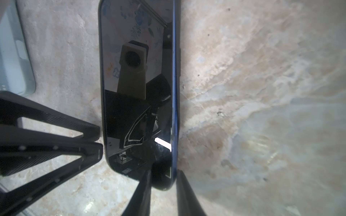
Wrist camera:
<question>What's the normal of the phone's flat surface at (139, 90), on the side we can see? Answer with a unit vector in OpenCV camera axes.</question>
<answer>[-0.25, 0.09, -0.96]</answer>
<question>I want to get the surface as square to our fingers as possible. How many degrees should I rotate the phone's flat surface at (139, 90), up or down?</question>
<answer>turn it down by 21 deg</answer>
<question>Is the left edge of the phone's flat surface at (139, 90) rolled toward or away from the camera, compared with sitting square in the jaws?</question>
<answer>away</answer>
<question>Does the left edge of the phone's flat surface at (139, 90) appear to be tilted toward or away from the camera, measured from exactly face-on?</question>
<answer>away</answer>
